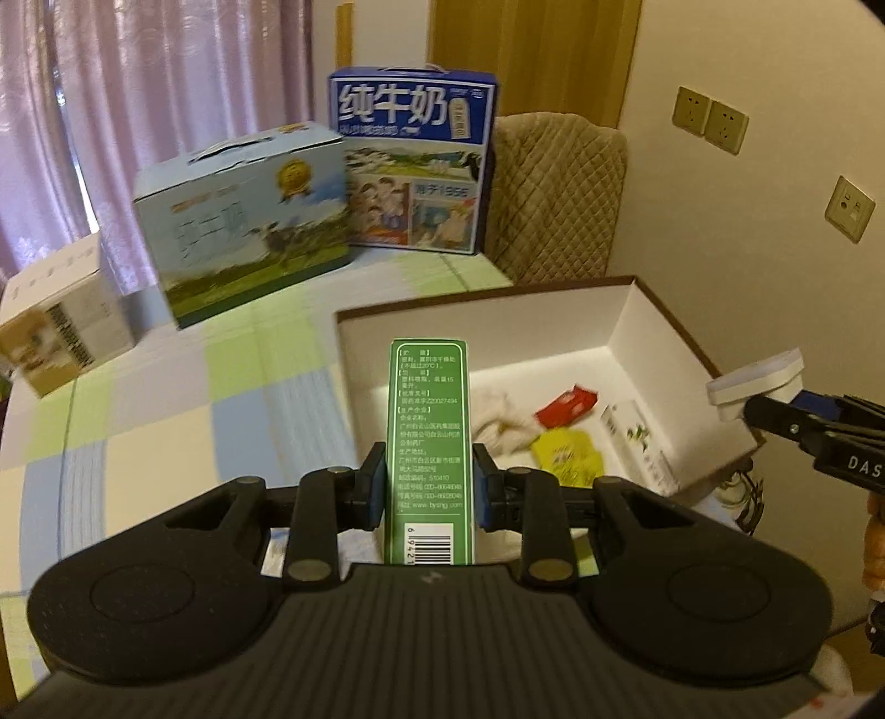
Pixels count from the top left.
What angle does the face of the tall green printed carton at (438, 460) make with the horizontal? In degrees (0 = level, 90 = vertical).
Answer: 14 degrees
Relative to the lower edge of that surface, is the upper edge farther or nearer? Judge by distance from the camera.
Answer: farther
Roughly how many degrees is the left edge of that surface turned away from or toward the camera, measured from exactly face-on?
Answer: toward the camera by 4 degrees
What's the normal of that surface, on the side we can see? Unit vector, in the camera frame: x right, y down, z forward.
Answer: x=0.07, y=-0.48, z=-0.87
